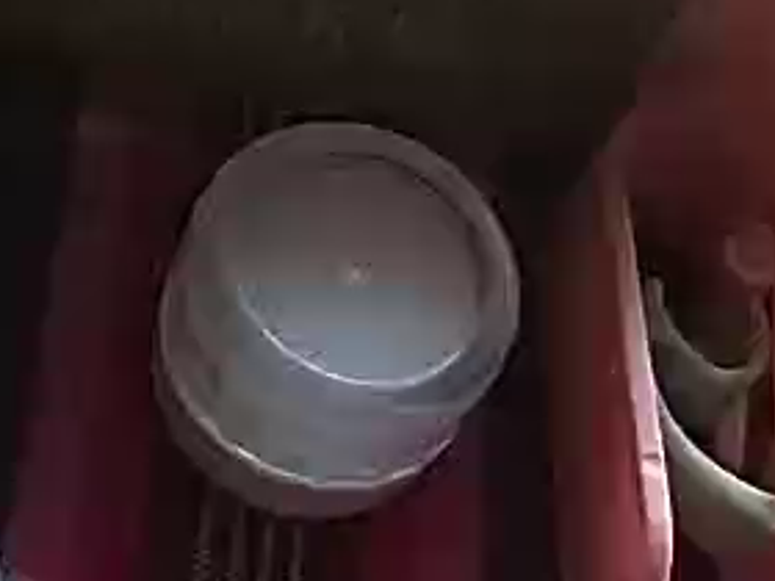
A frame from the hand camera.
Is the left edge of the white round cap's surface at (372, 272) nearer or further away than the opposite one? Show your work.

Normal (right, down, forward): (0.31, -0.51, -0.80)
Result: Nearer

